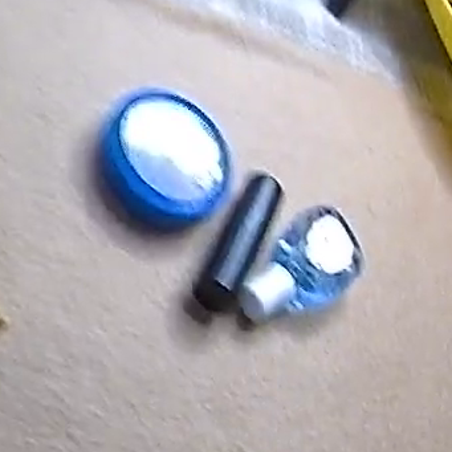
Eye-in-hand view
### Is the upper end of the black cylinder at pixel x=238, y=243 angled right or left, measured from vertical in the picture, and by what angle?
Right by 26°

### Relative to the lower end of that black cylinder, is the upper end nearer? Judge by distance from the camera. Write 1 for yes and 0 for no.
0

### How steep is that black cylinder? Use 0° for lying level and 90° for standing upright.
3°

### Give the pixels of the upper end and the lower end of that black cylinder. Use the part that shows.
x=270, y=175 and x=204, y=310

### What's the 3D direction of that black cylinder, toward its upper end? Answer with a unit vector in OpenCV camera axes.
x=0.40, y=-0.70, z=0.59

